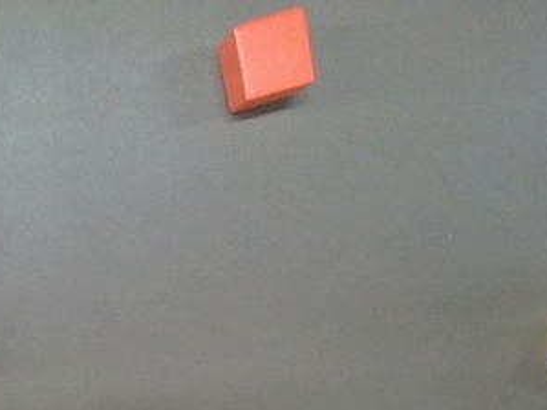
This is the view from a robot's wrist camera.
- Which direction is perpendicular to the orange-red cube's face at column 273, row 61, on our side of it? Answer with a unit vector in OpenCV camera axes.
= x=0.28, y=-0.04, z=-0.96
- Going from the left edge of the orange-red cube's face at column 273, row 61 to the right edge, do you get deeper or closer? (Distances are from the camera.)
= deeper
